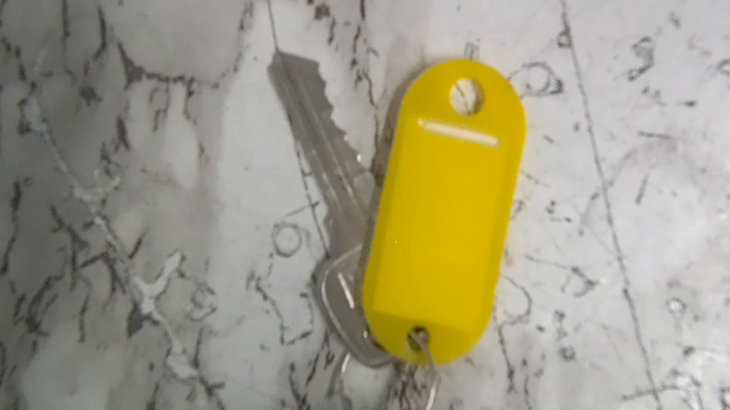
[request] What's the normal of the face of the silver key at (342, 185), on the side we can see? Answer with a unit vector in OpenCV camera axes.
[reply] x=-0.01, y=0.00, z=-1.00
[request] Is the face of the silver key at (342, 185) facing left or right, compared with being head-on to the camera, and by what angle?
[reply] 2 degrees left
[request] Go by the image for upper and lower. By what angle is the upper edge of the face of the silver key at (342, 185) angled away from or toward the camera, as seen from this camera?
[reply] 2 degrees away
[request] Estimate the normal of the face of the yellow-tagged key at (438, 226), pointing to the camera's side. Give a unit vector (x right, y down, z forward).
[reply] x=-0.03, y=0.05, z=-1.00
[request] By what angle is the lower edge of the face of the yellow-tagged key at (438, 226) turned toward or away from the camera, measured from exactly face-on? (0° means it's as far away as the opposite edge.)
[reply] 5 degrees away
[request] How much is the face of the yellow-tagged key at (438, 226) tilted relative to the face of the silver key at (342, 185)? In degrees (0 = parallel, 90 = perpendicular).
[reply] 3 degrees
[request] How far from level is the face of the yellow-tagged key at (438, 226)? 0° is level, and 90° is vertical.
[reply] 2 degrees
